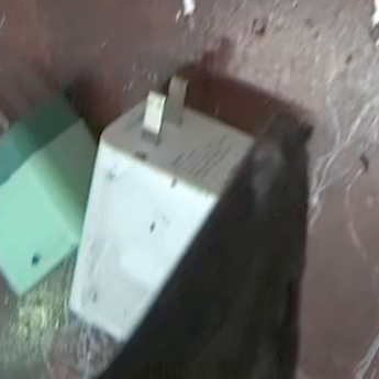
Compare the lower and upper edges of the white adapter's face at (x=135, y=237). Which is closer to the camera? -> The upper edge
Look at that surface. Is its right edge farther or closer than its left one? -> Closer
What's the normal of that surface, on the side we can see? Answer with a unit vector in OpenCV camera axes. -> x=-0.55, y=0.44, z=-0.71
